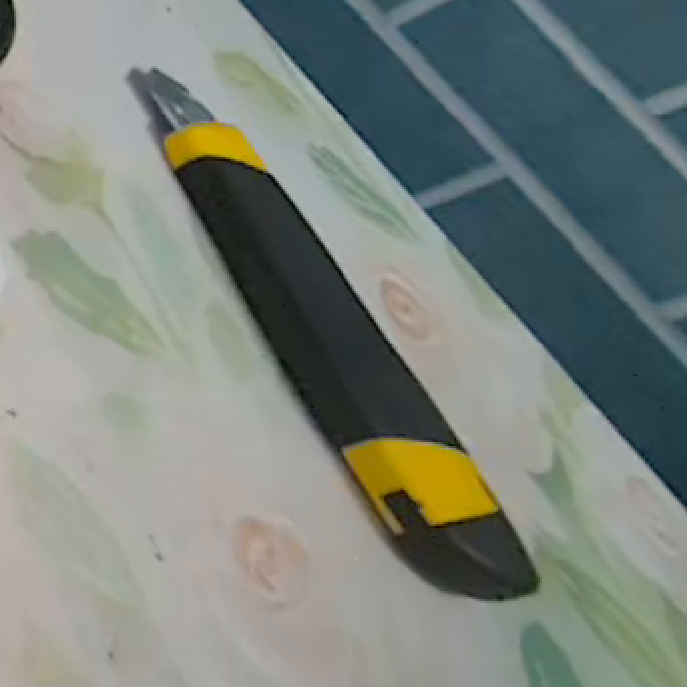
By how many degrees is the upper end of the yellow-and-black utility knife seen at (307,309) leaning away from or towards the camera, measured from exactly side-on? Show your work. Ends: upper (145,65); lower (498,600)
Axis, lower to upper (right, down, forward): (-0.45, -0.89, 0.10)
Result: 7° away from the camera
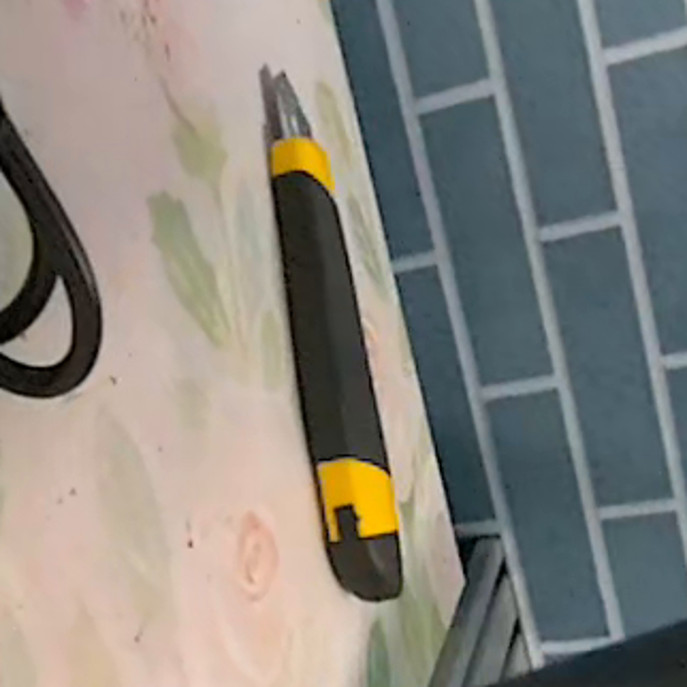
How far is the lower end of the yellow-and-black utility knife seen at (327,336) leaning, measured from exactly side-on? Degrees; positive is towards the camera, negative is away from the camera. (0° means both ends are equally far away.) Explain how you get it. Ends: lower (375,603); upper (280,66)
Axis, upper to lower (right, down, forward): (0.19, 0.98, -0.10)
Result: 7
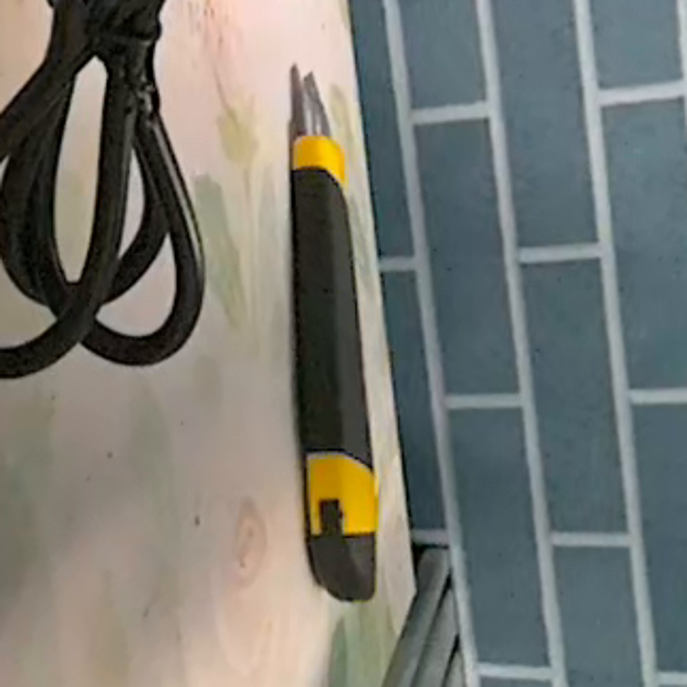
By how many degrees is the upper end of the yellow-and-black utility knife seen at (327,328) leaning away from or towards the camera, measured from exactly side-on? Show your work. Ends: upper (308,68); lower (347,601)
Axis, lower to upper (right, down, forward): (-0.07, -0.99, 0.09)
Result: 6° away from the camera
